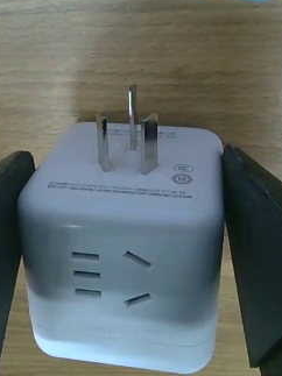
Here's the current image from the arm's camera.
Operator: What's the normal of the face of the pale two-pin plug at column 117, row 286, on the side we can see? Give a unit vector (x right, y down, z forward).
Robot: (-0.12, 0.52, -0.85)
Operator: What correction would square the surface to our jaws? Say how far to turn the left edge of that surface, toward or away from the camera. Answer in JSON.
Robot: {"turn": "toward", "degrees": 7}
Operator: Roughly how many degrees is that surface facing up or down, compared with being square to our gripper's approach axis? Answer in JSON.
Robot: {"direction": "up", "degrees": 30}
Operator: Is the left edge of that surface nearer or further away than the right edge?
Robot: Further away.
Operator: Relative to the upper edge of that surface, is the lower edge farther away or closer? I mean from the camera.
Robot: Farther away.
